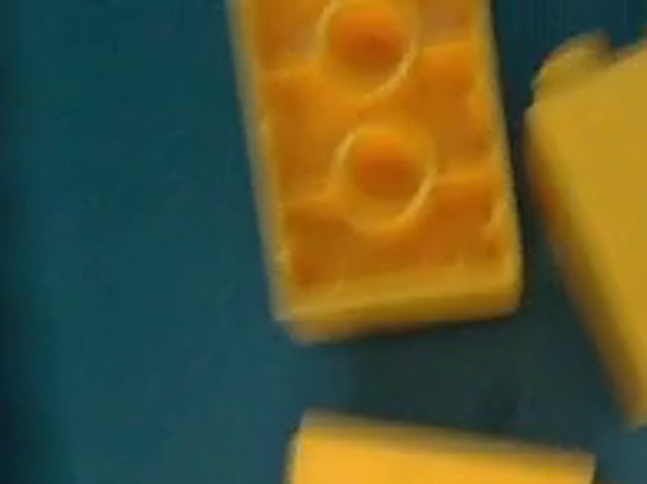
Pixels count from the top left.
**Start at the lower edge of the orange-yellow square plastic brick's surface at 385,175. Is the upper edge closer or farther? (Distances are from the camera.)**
farther

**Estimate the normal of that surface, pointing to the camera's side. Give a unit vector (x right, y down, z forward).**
(-0.15, -0.21, -0.97)

